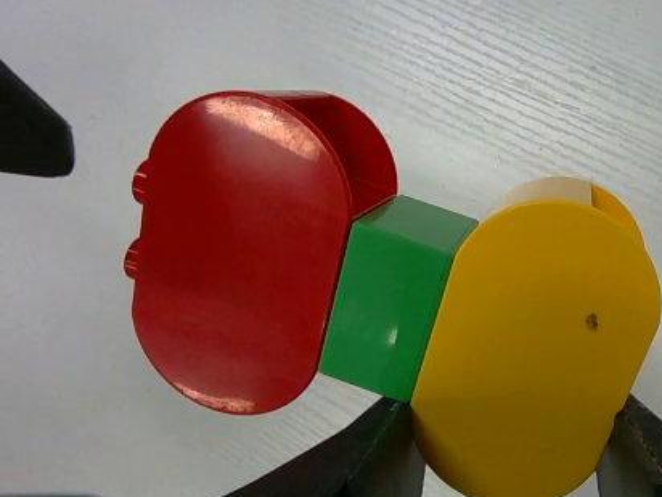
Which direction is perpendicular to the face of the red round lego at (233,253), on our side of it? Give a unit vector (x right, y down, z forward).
[-0.35, 0.23, -0.91]
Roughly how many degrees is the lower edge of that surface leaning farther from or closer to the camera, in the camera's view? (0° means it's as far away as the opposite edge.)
farther by 16 degrees
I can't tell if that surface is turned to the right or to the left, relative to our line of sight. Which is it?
left
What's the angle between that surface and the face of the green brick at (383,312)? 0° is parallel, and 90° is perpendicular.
1 degree
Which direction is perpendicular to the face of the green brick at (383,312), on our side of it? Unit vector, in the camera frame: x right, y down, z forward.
[-0.34, 0.22, -0.91]
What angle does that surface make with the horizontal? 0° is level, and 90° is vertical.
20 degrees
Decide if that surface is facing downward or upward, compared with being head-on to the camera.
down
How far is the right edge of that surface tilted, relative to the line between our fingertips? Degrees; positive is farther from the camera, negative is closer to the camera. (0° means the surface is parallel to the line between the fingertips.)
-4
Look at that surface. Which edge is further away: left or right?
left
